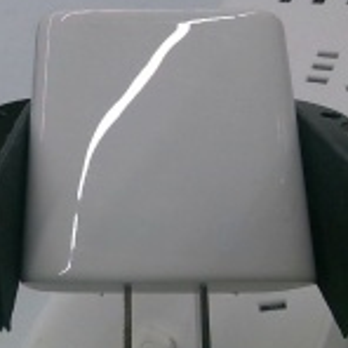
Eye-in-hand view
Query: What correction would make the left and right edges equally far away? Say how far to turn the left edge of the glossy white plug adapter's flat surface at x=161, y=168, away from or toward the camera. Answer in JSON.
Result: {"turn": "away", "degrees": 3}
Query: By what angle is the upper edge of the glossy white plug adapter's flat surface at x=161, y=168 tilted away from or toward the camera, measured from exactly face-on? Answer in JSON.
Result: {"direction": "away", "degrees": 14}
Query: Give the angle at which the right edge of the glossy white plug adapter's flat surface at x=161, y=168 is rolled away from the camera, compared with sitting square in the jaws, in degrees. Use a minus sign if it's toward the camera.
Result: -2
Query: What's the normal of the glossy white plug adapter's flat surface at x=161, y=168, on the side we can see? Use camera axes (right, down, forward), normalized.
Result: x=0.07, y=-0.22, z=-0.97
